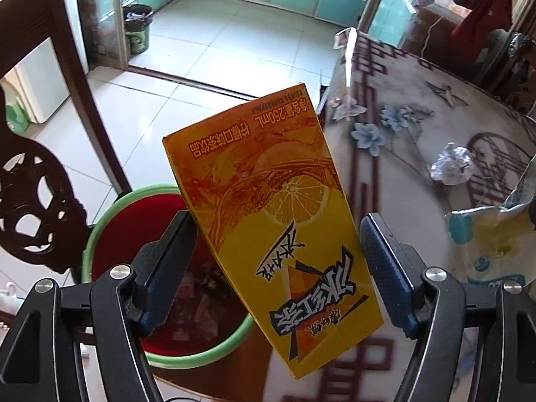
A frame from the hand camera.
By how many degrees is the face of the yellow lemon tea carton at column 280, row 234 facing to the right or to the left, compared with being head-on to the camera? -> 21 degrees right.
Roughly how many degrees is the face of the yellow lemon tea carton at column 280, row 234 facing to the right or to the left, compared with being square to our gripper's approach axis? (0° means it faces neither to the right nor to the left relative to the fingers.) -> 20 degrees right.
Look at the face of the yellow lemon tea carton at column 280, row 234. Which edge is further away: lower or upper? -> Lower.
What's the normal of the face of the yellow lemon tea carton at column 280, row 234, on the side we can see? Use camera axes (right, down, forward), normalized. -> x=0.31, y=0.18, z=-0.93
